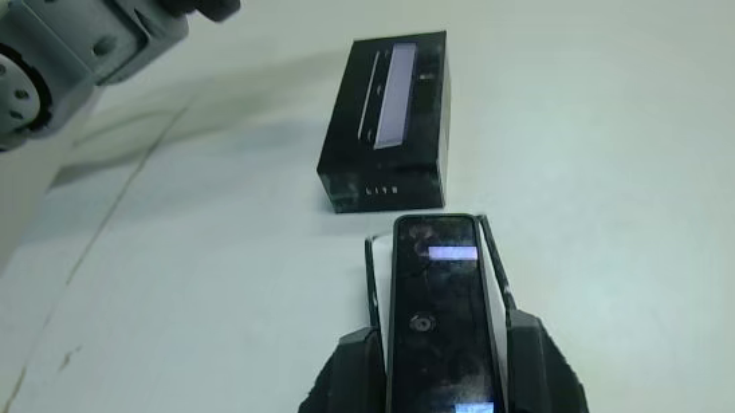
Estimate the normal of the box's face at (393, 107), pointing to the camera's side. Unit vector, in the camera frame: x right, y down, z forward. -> [-0.24, -0.72, -0.65]
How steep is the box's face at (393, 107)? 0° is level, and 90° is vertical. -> 1°
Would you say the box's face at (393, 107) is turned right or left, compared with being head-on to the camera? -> left
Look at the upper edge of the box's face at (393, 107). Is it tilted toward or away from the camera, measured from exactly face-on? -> away
